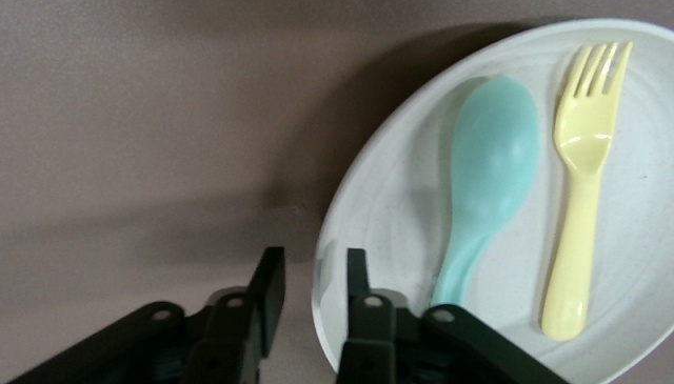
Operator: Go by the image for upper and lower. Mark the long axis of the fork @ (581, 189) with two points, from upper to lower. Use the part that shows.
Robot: (594, 43) and (567, 342)
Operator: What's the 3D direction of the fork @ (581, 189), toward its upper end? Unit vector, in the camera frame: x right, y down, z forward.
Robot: [-0.14, -0.87, -0.48]
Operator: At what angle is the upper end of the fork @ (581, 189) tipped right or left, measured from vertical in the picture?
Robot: 5 deg right.
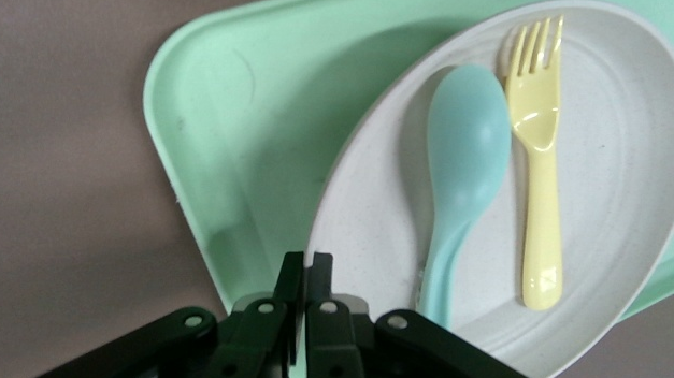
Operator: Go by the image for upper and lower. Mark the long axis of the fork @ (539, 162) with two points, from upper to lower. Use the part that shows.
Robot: (531, 20) and (546, 311)
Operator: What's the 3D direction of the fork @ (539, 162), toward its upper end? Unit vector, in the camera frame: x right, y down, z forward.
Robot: [-0.23, -0.84, -0.49]
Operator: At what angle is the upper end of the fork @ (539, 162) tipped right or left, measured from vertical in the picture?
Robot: 3 deg left.
